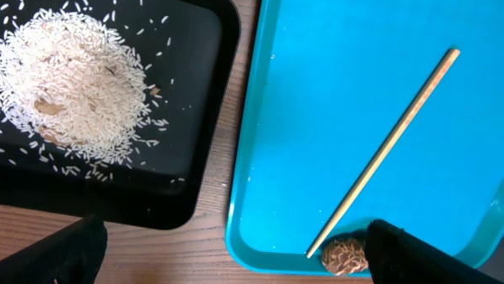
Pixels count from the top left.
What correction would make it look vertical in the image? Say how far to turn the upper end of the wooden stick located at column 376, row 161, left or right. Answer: turn it left by 36°
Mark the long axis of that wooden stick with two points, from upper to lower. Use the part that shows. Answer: column 456, row 49 and column 307, row 257
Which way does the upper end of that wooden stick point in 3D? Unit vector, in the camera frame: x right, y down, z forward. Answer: [0.46, -0.84, -0.28]
